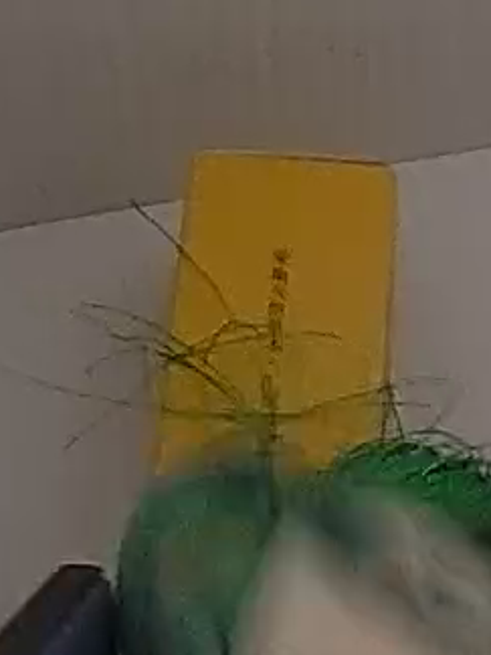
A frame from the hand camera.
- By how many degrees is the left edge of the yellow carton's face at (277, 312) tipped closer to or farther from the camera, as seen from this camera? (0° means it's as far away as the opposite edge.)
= 0°
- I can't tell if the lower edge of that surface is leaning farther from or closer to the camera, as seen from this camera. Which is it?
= Closer to the camera
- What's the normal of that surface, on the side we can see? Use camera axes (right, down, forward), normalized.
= (-0.01, -0.45, -0.89)
